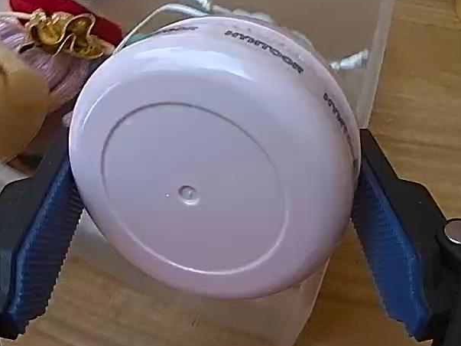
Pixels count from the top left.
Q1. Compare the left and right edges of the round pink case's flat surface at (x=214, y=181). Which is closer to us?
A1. Right

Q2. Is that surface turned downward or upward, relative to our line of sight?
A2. Down

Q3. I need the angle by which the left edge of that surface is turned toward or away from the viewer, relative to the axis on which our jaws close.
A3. 21° away

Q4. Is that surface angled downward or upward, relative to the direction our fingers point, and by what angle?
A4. 5° up

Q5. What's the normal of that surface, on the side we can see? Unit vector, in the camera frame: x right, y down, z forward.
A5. x=-0.31, y=0.44, z=-0.84

